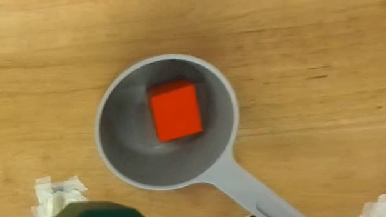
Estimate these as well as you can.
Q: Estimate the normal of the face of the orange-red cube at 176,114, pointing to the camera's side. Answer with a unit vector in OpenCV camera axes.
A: [0.12, 0.25, -0.96]
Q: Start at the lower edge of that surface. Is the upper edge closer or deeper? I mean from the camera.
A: Closer.
